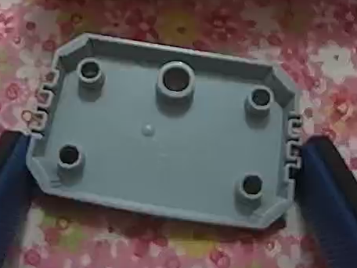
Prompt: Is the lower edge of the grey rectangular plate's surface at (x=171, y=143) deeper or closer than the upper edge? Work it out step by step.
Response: Normal (right, down, forward): [0.04, -0.31, -0.95]
Result: Closer

